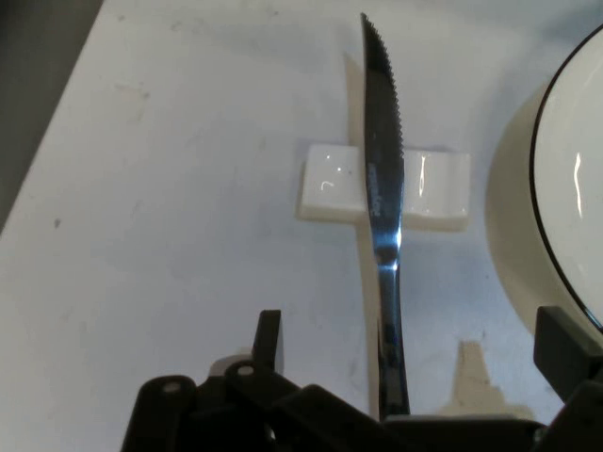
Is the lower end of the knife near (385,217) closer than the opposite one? yep
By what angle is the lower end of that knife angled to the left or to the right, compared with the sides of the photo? 2° right
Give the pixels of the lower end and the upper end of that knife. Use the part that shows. (394,419) and (378,12)
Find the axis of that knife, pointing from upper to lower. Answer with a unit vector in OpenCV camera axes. [0.01, 0.98, -0.22]
